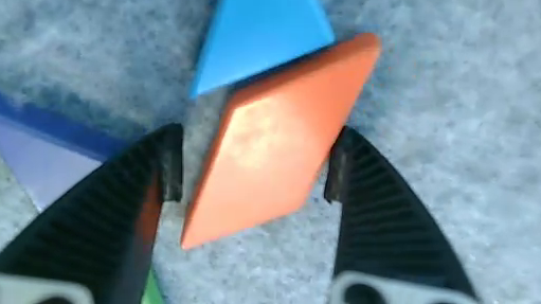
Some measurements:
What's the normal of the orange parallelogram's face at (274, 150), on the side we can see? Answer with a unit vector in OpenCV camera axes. [0.07, 0.64, -0.77]
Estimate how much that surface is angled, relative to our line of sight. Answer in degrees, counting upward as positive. -40
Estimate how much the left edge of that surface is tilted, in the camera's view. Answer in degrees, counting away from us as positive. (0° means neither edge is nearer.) -6
